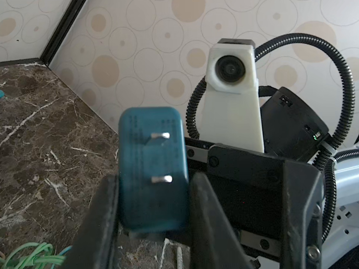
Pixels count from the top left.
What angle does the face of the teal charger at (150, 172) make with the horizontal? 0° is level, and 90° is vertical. 56°
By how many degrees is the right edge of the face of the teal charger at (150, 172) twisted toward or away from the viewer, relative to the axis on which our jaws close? 6° away from the viewer
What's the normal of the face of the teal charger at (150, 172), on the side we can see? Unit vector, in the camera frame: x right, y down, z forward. x=0.21, y=-0.08, z=-0.97
